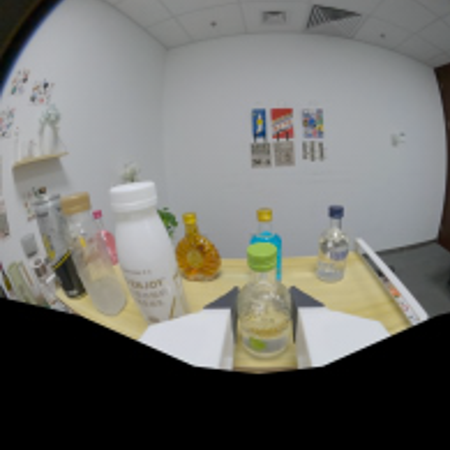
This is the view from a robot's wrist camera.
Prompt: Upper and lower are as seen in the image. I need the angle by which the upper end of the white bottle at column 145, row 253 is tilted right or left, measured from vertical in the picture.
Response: 14° left

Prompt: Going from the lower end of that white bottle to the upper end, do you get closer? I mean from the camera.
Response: yep

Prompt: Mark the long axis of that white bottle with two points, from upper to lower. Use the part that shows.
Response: column 133, row 183 and column 167, row 320

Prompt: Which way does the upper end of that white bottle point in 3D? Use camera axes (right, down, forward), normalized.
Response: (-0.12, -0.97, -0.22)

